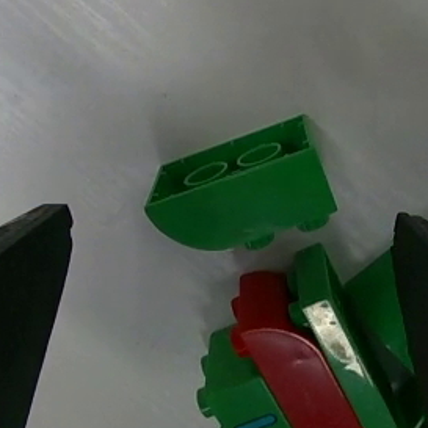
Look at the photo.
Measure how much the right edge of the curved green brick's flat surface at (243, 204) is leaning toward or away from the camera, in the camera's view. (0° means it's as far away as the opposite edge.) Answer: Toward the camera by 1°.
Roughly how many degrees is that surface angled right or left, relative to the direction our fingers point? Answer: 0°.
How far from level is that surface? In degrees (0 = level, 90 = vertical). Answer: 1°.
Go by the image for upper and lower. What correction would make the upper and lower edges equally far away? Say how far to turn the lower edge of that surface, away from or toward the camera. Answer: Turn it toward the camera by 23°.
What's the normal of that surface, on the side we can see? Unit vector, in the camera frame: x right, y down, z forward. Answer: [-0.06, 0.40, -0.91]
